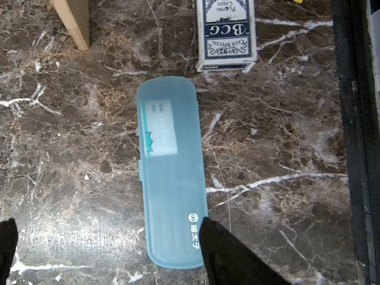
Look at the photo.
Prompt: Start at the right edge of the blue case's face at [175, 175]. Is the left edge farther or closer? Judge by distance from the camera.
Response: Closer

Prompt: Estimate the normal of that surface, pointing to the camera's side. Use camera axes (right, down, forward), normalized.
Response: [0.30, 0.04, -0.95]

